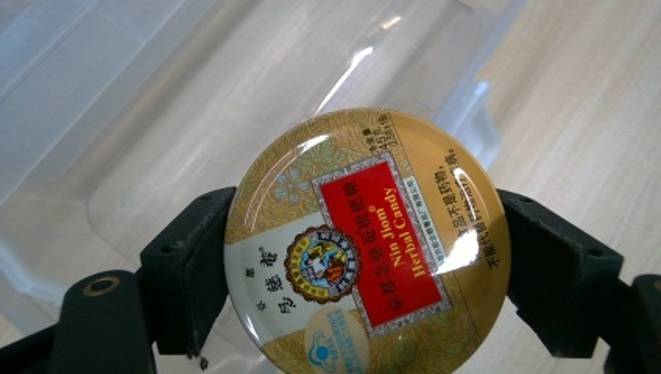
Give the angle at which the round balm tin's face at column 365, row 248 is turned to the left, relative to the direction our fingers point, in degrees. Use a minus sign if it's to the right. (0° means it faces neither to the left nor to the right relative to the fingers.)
0
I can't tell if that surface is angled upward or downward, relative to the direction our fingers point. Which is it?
Upward
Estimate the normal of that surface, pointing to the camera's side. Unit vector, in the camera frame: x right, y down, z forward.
x=0.00, y=-0.09, z=-1.00
